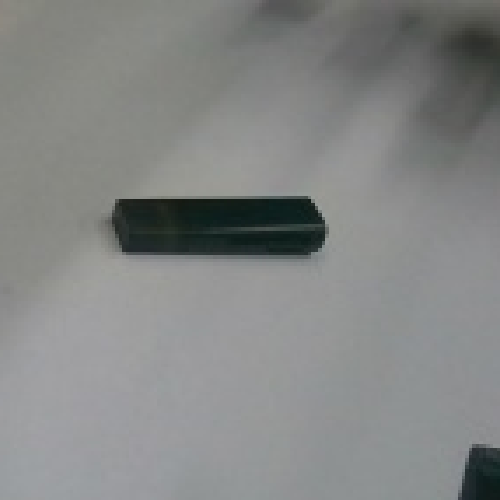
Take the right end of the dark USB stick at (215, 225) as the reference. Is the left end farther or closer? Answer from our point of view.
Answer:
Closer
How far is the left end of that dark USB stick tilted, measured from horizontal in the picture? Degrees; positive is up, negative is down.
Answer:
0
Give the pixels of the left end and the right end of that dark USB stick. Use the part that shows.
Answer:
(113, 225) and (325, 225)
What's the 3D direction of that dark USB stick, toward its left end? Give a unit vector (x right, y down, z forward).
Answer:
(-0.90, -0.03, -0.43)
